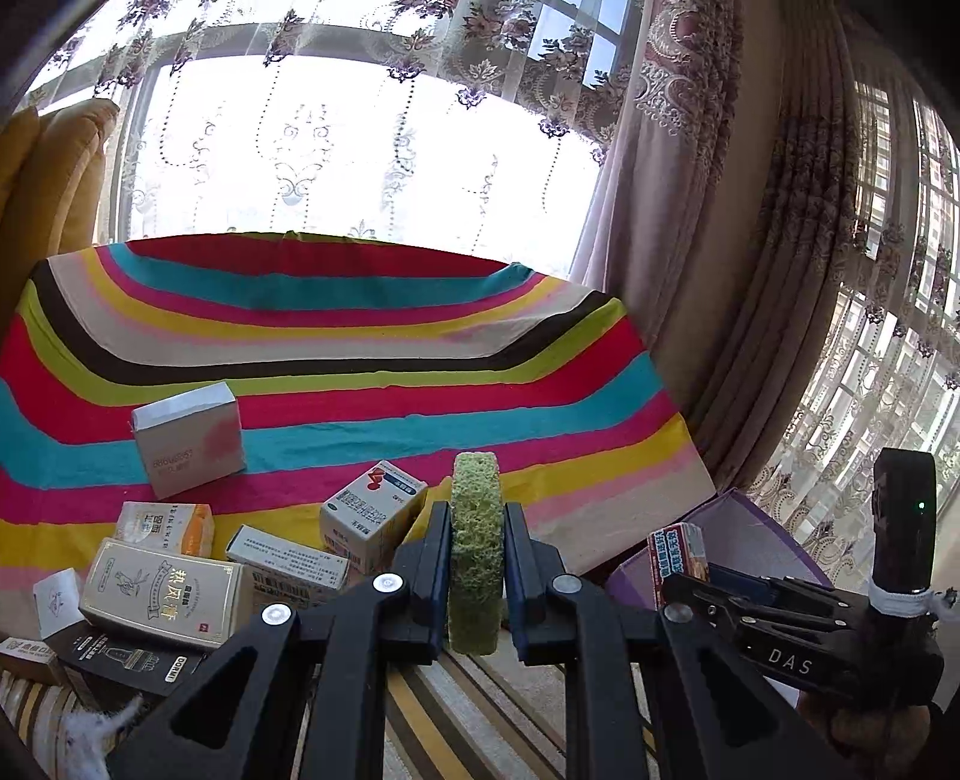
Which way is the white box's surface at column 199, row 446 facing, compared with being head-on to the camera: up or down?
Down
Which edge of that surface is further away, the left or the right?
The right edge
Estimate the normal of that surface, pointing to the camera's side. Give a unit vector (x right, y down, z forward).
(0.76, 0.40, -0.51)
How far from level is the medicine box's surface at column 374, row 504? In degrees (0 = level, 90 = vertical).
1°
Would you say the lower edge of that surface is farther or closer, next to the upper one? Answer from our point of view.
Closer
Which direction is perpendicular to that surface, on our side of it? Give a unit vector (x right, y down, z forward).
(0.24, -0.86, -0.45)
